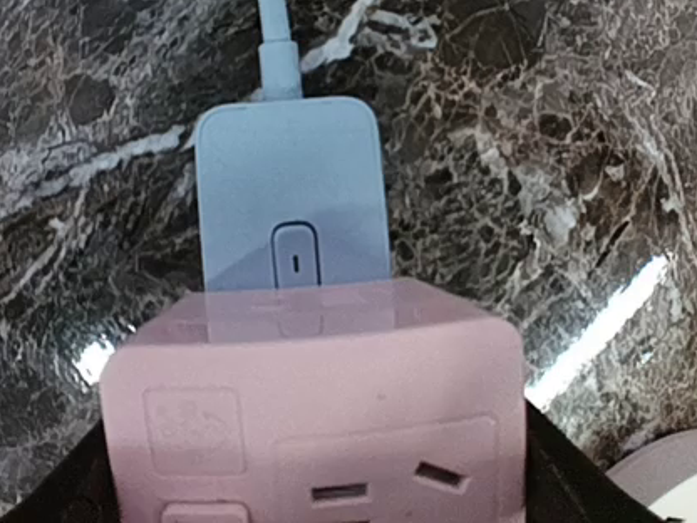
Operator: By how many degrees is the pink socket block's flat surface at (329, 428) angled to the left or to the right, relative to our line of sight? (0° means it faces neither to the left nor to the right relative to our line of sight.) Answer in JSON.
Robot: {"direction": "right", "degrees": 3}
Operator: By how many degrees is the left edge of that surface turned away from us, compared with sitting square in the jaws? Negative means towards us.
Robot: -2
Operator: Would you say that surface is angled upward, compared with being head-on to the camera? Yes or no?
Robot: no
